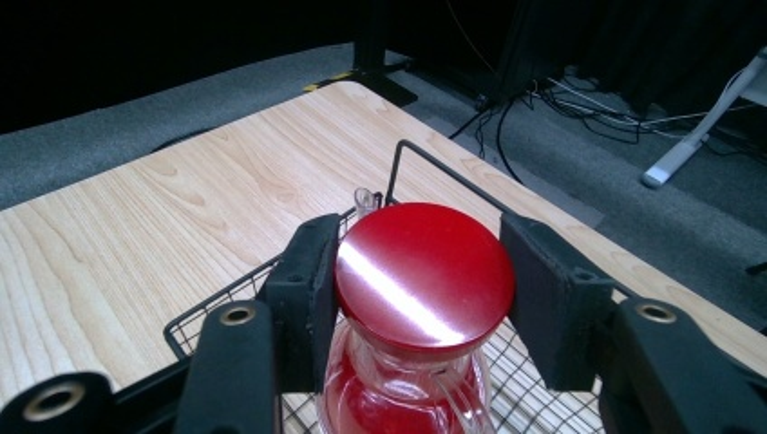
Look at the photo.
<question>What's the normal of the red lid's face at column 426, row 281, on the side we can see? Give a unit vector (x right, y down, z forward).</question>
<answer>(0.04, -0.65, -0.76)</answer>
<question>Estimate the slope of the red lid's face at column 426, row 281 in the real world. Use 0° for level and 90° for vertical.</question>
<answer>4 deg</answer>
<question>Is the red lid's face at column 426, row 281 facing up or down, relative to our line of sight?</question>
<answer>Up</answer>
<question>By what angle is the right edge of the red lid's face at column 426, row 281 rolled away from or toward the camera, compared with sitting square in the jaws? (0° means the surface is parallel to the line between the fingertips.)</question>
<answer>2 deg away from the camera</answer>
